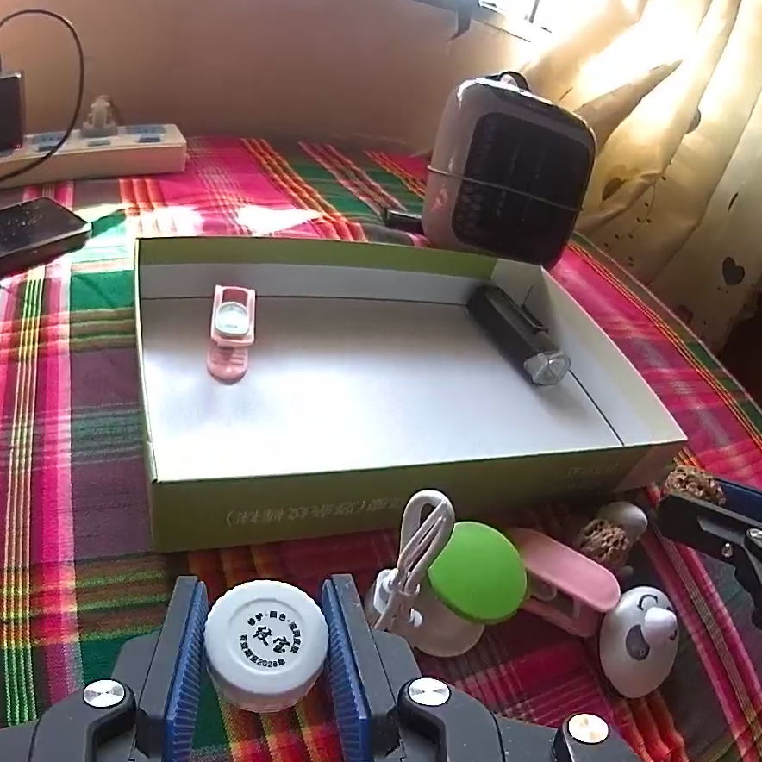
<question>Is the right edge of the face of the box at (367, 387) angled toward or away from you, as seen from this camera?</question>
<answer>away</answer>
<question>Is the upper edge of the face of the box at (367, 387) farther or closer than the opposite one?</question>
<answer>farther</answer>
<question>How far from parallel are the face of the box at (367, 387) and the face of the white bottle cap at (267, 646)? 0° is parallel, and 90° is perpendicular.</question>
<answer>7°</answer>
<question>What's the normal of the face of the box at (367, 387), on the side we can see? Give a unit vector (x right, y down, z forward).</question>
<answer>[0.30, -0.73, -0.62]</answer>
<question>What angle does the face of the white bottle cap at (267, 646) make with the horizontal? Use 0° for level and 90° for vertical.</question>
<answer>7°</answer>
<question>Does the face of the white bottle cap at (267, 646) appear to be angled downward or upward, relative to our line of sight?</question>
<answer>up</answer>
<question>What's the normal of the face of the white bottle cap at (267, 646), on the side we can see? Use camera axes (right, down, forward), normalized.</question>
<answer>[0.21, -0.70, -0.68]</answer>
